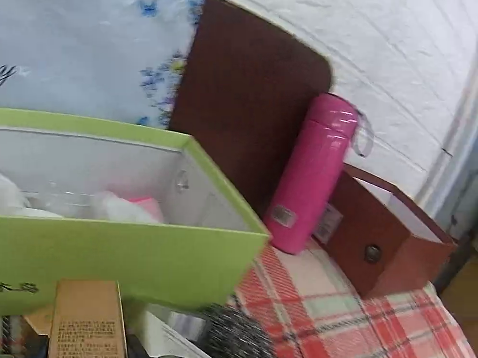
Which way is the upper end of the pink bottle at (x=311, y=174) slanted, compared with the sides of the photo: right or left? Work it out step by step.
Ends: upper (x=339, y=97); lower (x=278, y=249)
Result: Right.
